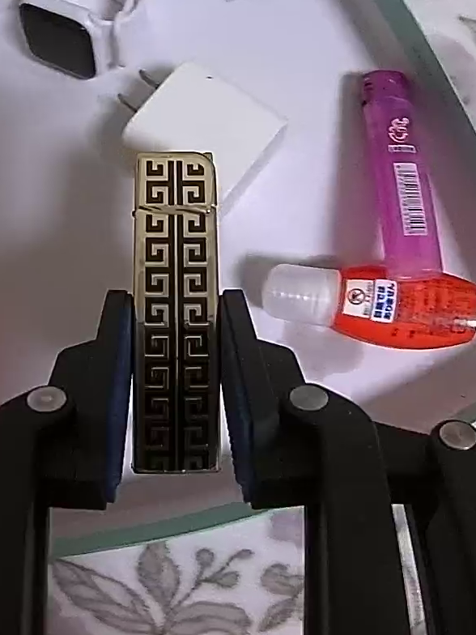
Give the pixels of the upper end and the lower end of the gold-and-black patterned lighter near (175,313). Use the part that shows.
(174,152) and (174,472)

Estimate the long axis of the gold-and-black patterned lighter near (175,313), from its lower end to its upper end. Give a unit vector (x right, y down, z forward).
[-0.02, -1.00, 0.02]

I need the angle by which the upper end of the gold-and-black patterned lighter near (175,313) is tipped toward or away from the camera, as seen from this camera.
2° away

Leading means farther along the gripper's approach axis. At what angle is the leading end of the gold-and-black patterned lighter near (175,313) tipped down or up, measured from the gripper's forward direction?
58° up

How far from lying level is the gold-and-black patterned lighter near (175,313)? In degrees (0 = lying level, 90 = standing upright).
2°

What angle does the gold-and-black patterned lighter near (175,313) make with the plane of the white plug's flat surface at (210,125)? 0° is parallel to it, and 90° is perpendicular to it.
2°

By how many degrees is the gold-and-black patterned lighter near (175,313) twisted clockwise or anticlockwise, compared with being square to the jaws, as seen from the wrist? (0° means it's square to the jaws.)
0°

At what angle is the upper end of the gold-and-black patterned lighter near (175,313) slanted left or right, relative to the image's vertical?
0°

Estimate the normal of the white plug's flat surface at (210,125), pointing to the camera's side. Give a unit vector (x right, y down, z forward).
[0.01, 0.02, -1.00]

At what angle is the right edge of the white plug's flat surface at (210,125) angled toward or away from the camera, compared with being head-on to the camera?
3° toward

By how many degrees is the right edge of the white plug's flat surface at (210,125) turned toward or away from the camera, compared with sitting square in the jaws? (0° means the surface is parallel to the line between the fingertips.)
8° toward

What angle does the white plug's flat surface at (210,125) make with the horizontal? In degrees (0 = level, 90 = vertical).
1°

